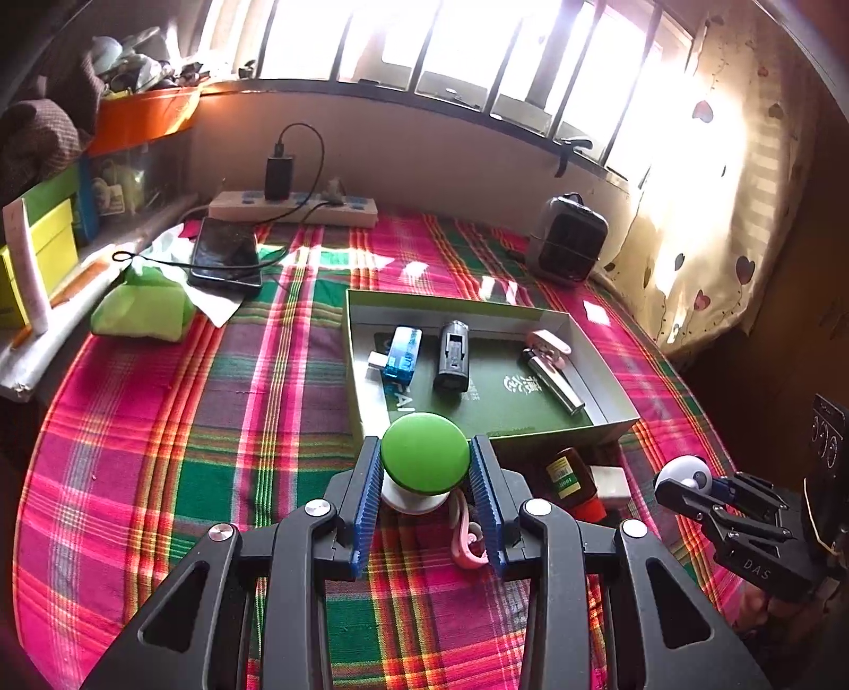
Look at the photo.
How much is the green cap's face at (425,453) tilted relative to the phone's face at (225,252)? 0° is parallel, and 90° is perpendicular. 31 degrees
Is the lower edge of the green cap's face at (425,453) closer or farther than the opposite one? closer
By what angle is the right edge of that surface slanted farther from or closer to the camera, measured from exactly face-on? 6 degrees farther
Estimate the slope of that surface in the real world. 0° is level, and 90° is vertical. 12 degrees
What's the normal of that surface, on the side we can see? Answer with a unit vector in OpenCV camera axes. (0.09, -0.67, -0.74)
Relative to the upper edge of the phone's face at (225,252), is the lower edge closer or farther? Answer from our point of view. closer
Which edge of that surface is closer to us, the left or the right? left
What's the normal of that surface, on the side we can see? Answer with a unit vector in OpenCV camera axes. (0.52, -0.75, -0.42)
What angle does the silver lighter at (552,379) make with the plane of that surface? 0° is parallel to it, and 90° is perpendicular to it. 0 degrees
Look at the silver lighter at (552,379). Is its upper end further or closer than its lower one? further
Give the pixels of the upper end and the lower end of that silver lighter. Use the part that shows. (524,349) and (579,410)
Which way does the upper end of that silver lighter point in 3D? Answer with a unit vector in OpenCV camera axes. (-0.50, -0.66, 0.57)
